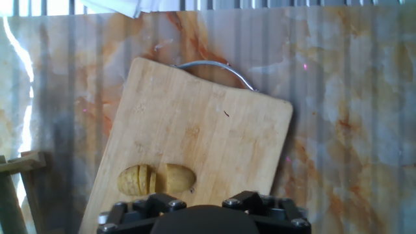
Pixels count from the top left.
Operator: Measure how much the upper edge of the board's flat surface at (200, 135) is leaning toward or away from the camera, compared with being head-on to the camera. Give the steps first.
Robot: Normal (right, down, forward): (0.00, -0.01, -1.00)
Result: Toward by 3 degrees.
